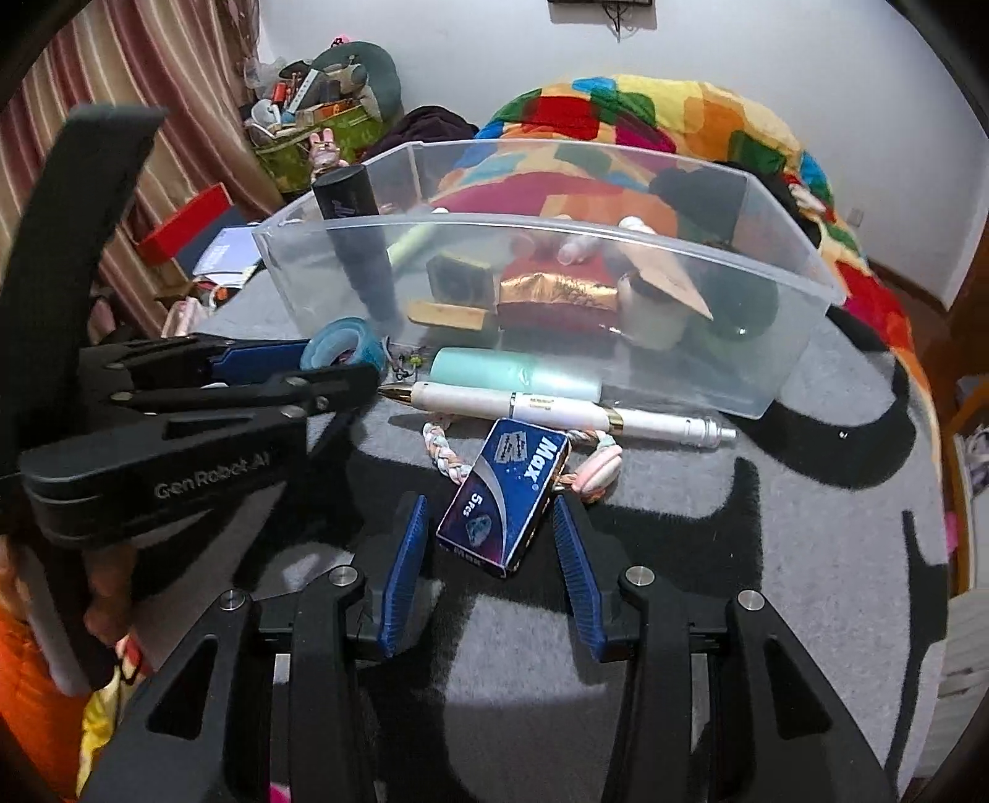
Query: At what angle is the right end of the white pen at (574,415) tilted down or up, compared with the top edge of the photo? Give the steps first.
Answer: Ends: right (736,437); left (410,393)
Result: Down by 8 degrees
